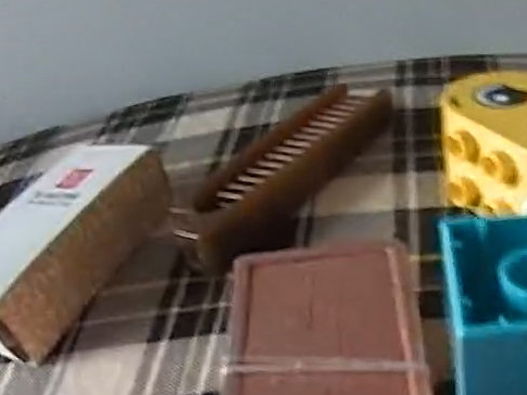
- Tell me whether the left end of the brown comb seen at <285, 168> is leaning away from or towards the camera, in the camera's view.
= Towards.
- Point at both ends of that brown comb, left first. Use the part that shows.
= <191, 257> and <384, 86>
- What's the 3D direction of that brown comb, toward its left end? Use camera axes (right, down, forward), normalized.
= (-0.60, 0.56, -0.58)
